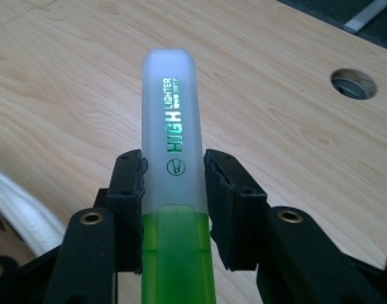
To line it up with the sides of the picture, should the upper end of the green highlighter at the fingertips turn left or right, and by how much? Turn it 2° right.
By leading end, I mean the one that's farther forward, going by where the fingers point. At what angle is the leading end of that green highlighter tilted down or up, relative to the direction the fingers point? 42° up.
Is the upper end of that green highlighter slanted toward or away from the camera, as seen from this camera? Away from the camera.
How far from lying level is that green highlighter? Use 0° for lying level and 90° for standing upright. 1°.
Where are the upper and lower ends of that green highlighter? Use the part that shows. (x=170, y=49) and (x=178, y=303)
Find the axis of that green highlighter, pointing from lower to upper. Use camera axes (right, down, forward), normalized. x=-0.06, y=-0.87, z=0.49
